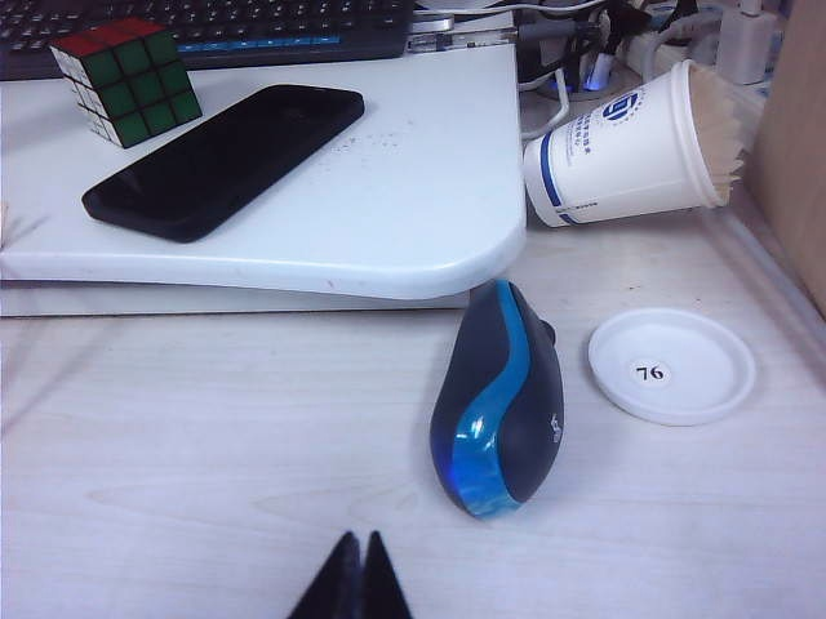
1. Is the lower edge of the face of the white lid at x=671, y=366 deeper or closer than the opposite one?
closer
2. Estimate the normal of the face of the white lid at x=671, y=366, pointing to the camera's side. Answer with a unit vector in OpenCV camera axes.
[-0.10, -0.72, -0.68]
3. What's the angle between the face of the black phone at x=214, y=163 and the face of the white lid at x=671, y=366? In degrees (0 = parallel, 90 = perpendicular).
2 degrees
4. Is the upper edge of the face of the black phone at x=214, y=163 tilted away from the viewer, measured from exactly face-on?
yes
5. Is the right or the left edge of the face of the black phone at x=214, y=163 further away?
left
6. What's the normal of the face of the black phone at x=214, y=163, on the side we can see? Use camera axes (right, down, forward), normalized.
[-0.11, -0.74, -0.67]
